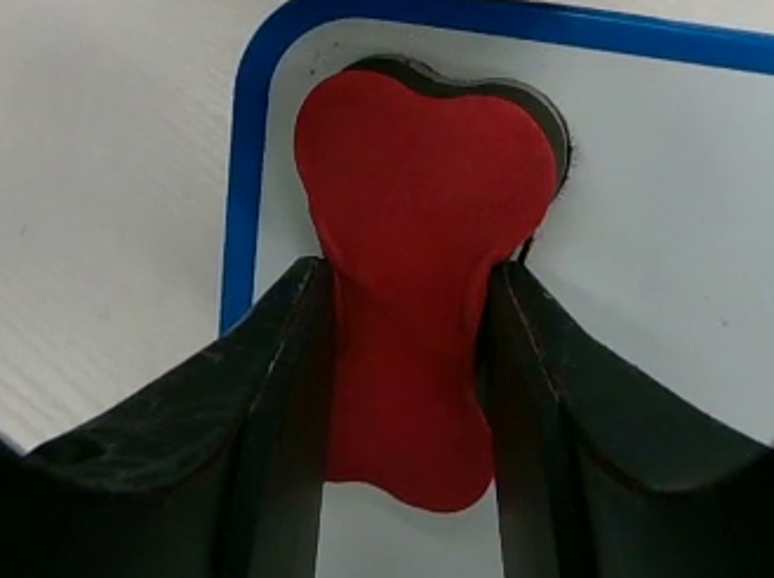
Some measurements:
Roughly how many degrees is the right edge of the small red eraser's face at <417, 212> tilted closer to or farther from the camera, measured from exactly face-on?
11° closer to the camera
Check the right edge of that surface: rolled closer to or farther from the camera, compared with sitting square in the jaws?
closer to the camera
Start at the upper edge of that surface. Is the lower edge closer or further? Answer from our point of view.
further
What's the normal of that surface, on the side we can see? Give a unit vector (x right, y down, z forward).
x=-0.21, y=0.34, z=-0.92
